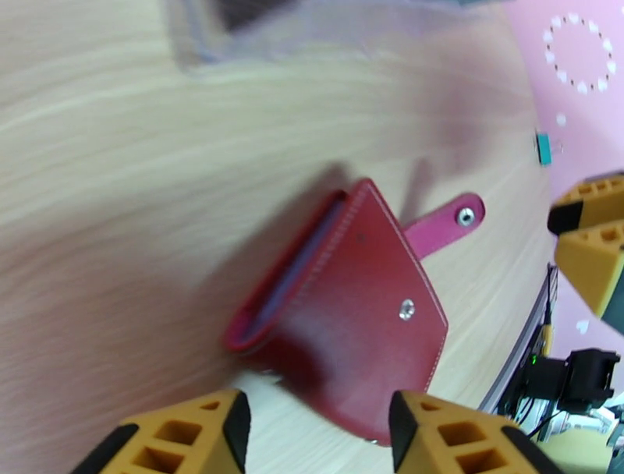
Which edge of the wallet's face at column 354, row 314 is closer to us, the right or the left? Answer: left
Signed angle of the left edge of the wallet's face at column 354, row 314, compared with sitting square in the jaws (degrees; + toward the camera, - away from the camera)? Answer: 37
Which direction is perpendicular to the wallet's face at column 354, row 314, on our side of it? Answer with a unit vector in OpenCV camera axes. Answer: [0.61, 0.03, -0.79]
